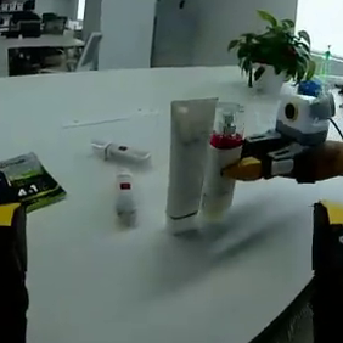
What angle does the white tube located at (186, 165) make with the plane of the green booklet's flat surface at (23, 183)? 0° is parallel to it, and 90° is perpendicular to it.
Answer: 88 degrees
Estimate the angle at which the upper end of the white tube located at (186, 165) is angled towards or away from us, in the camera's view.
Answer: towards by 33 degrees
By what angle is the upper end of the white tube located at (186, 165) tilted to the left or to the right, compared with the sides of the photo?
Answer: right by 8 degrees
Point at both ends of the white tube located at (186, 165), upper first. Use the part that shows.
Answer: (195, 96) and (177, 233)
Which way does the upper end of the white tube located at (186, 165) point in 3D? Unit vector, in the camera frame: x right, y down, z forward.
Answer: (0.09, -0.84, -0.53)
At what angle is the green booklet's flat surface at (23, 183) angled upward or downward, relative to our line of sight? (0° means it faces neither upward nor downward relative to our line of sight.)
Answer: up by 54 degrees
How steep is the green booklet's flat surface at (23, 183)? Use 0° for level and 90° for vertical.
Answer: 1 degree
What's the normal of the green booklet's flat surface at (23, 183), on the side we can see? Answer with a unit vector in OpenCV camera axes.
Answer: (0.10, -0.83, -0.55)
